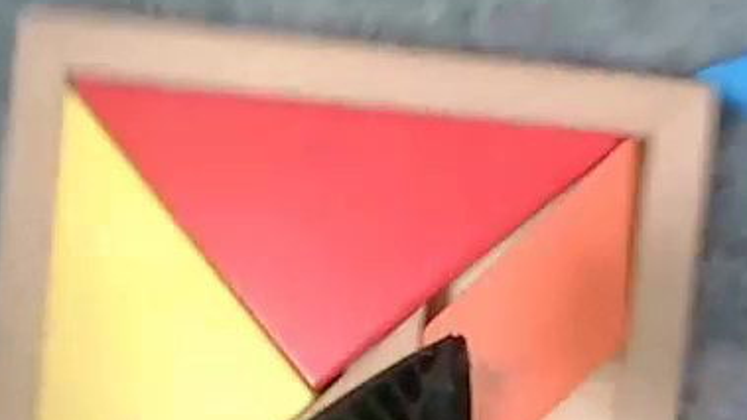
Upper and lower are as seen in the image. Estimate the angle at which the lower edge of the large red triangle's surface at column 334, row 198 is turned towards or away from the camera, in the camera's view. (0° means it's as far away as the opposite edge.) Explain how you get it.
Normal (right, down, forward): (-0.21, -0.03, -0.98)
Result: towards the camera by 3 degrees
